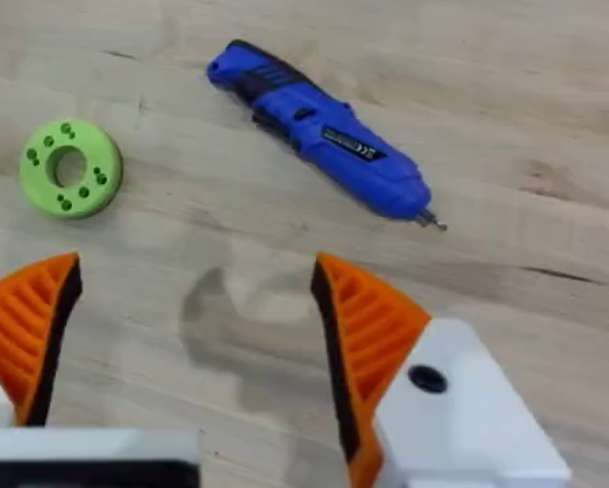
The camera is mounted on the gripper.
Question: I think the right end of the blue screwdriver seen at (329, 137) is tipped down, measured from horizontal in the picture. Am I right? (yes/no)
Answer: Yes.

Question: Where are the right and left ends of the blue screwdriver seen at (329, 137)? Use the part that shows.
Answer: (446, 228) and (219, 51)

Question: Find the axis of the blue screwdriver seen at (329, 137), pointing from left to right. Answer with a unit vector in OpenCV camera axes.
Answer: (0.75, 0.66, -0.04)

